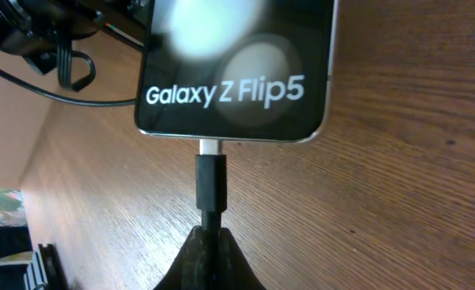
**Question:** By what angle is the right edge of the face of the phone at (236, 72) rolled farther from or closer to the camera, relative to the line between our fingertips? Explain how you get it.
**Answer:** Normal (right, down, forward): x=-0.35, y=-0.10, z=-0.93
Line between the fingertips: x=1.00, y=0.01, z=0.08
Result: closer by 25 degrees

